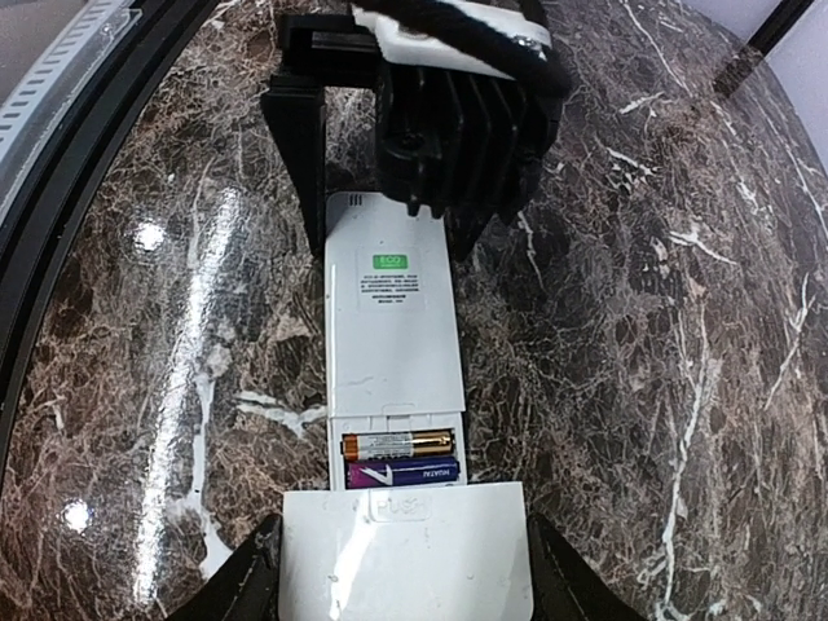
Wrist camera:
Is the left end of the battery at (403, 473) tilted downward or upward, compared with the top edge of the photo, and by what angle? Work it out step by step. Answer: Ends: left (346, 476); right (459, 468)
Result: Down by 4 degrees.
